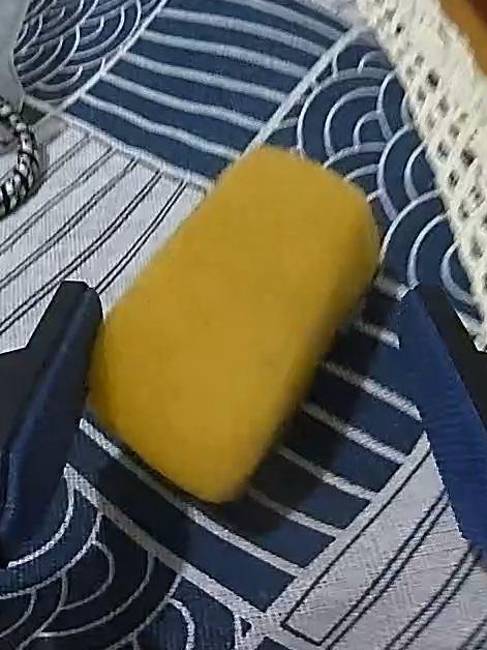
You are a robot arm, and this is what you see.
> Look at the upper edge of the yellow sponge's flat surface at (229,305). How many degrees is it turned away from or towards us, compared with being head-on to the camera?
away by 23 degrees
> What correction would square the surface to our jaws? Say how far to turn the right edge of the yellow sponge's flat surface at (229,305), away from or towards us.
0 degrees
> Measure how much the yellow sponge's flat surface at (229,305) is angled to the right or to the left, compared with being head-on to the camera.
left by 2 degrees
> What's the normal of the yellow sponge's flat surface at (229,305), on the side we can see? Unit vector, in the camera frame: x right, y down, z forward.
x=-0.01, y=-0.36, z=-0.93
